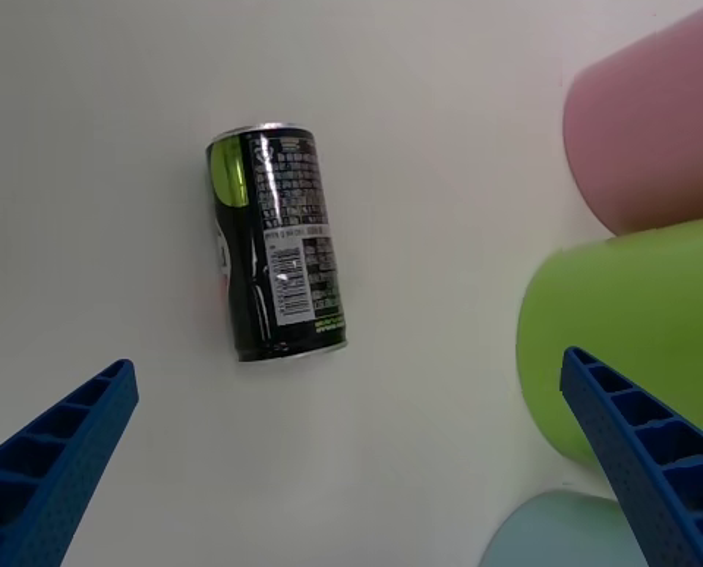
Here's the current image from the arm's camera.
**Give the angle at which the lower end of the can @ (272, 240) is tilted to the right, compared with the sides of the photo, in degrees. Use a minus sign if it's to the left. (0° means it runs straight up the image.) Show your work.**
Ends: lower (289, 357); upper (256, 125)
Result: 8

